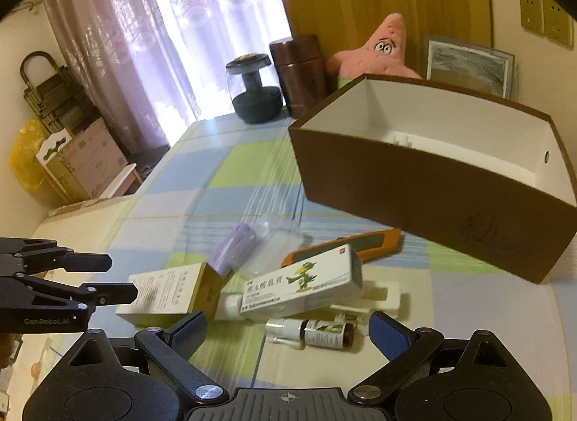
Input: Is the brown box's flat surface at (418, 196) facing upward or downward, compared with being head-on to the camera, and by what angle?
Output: Down by 40 degrees.
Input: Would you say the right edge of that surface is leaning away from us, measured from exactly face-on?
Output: No.
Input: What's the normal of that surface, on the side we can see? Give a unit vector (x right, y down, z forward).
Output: [-0.57, 0.66, -0.49]
